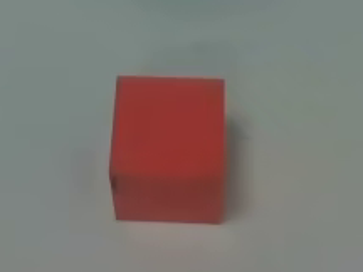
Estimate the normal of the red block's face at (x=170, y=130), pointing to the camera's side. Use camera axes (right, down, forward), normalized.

(0.00, -0.45, -0.89)

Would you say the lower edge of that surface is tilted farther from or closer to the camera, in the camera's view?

closer

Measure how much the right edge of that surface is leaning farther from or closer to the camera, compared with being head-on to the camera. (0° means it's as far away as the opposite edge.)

closer by 1 degree

